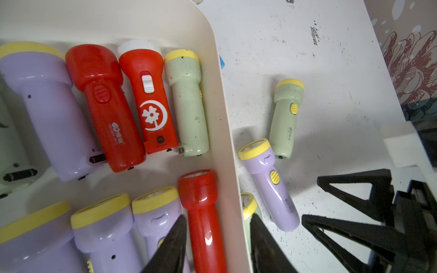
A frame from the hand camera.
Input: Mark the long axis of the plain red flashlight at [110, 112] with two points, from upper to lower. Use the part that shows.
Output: [86, 44] and [130, 169]
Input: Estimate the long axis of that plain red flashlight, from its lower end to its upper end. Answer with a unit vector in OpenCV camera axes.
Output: x=-0.35, y=-0.94, z=-0.02
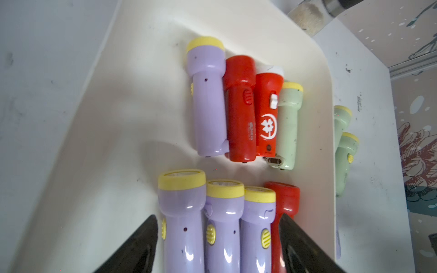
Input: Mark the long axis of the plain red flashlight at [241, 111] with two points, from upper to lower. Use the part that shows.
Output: [238, 55] and [243, 162]
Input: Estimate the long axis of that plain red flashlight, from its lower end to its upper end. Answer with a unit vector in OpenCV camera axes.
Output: x=-0.04, y=-1.00, z=0.06
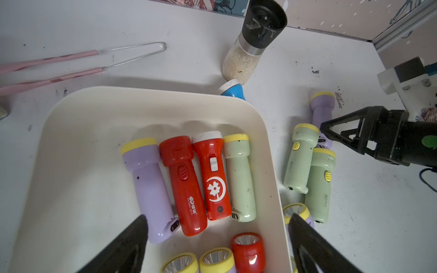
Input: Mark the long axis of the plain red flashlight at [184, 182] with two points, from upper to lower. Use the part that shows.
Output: [174, 137] and [196, 234]
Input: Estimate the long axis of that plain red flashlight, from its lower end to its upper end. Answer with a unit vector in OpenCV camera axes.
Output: x=-0.28, y=-0.95, z=0.15
